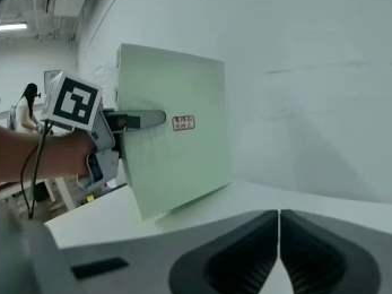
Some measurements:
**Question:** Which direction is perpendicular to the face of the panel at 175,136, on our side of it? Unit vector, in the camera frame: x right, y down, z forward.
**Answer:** x=0.46, y=0.15, z=-0.87

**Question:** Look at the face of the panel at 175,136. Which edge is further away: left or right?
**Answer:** right

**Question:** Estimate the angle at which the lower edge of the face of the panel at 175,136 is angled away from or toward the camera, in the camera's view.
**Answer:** away by 7°

